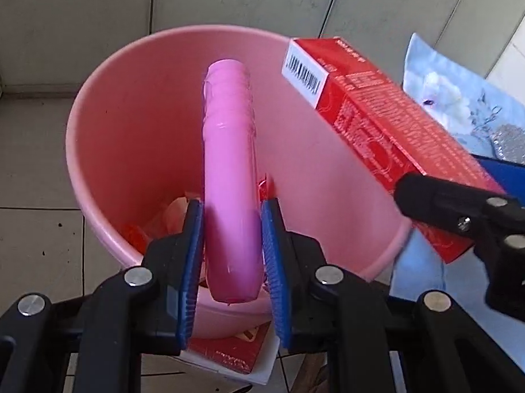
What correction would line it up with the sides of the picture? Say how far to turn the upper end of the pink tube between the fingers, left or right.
turn it 1 degree right
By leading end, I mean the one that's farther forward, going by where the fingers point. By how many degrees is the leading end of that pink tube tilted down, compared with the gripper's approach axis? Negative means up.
-39
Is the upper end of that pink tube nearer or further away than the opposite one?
further away
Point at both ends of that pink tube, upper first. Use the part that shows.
<228, 59> and <233, 303>
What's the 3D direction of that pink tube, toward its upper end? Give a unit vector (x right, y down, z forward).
(-0.06, -0.92, 0.39)
